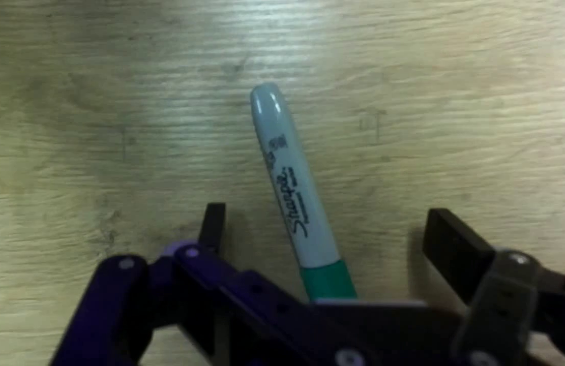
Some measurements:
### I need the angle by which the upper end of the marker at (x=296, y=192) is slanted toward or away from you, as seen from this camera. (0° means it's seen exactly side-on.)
2 deg toward

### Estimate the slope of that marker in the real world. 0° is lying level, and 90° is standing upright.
3 deg

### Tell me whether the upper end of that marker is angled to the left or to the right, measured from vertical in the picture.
Left

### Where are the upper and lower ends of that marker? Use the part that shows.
(x=261, y=84) and (x=333, y=304)

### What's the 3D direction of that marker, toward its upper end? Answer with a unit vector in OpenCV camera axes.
(-0.31, -0.95, 0.00)

